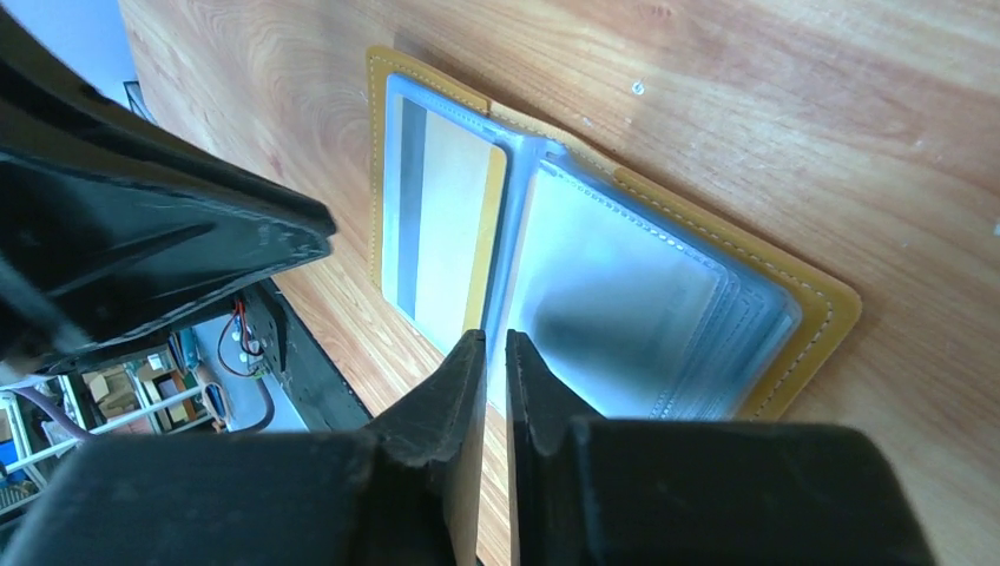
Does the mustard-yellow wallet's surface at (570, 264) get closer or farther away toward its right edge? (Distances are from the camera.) Closer
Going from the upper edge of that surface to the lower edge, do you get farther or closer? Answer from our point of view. Farther
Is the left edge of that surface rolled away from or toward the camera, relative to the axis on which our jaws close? Away from the camera
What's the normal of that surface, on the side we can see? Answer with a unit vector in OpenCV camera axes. x=-0.72, y=0.32, z=-0.62
